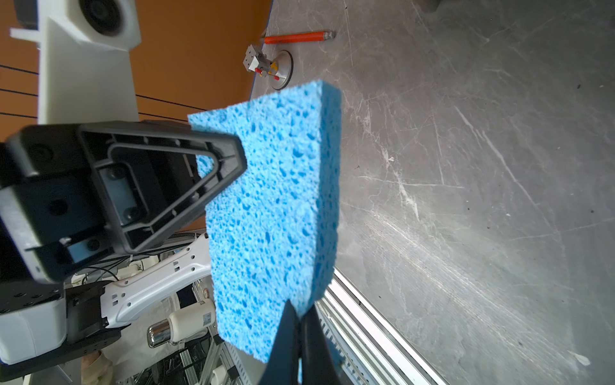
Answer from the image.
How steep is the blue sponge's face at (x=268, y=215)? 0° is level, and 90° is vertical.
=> 13°.
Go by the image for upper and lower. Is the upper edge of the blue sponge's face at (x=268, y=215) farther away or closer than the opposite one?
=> Closer.
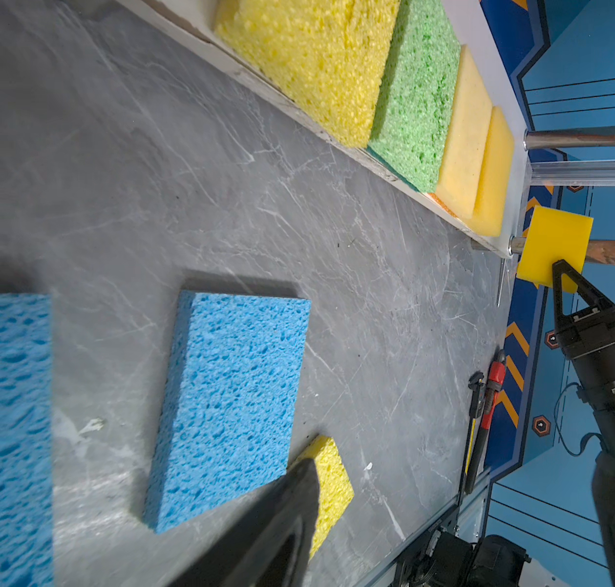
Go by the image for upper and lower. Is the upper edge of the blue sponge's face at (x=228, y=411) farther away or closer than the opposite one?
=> Closer.
